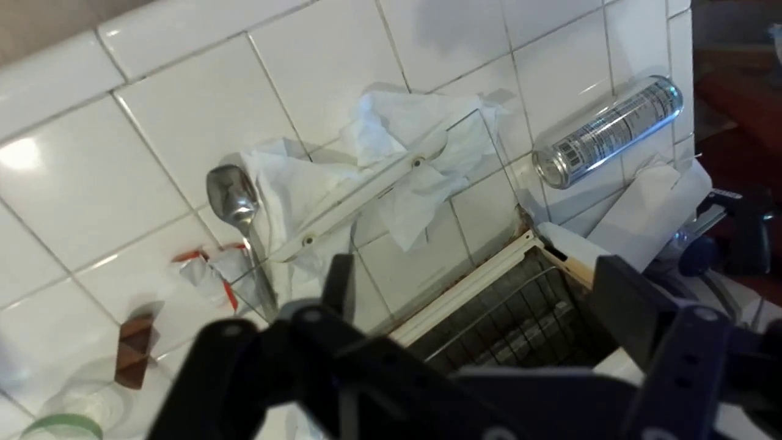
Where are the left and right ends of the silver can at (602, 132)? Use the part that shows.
(537, 172) and (677, 87)
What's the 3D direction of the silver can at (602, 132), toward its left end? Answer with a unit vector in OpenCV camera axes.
(-0.85, 0.52, -0.08)
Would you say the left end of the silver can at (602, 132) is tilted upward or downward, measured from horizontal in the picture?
down
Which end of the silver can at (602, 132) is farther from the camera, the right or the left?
the right end
